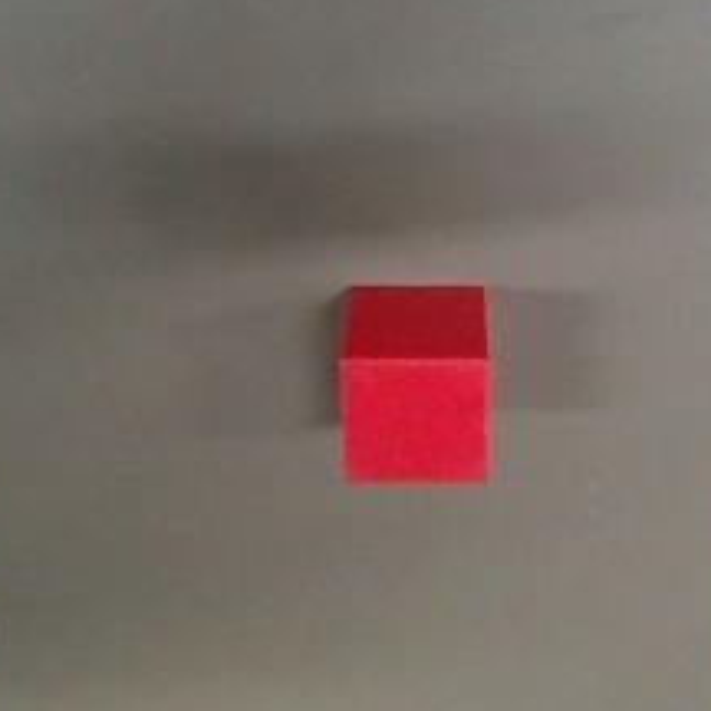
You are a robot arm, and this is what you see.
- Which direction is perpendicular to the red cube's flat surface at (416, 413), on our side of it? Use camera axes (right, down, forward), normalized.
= [-0.05, 0.49, -0.87]
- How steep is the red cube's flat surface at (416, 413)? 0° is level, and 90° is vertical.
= 3 degrees
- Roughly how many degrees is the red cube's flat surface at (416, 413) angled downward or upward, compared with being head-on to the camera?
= 32 degrees down
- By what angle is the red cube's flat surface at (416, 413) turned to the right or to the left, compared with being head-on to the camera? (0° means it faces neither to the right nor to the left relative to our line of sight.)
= 1 degree left
